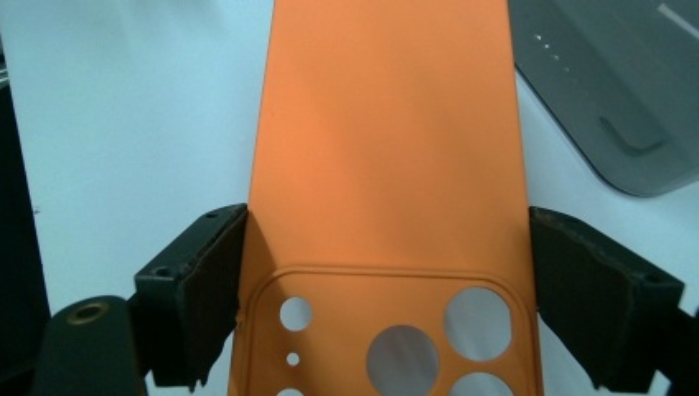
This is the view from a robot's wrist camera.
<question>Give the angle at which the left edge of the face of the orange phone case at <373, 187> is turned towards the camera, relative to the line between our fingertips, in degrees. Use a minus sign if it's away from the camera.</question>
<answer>-1</answer>
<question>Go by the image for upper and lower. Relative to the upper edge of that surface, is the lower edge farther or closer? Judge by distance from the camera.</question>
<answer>closer</answer>
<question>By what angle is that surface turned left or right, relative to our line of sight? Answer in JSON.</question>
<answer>{"direction": "right", "degrees": 4}</answer>
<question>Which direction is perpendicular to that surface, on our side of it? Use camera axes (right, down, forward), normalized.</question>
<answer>x=0.00, y=-0.28, z=-0.96</answer>
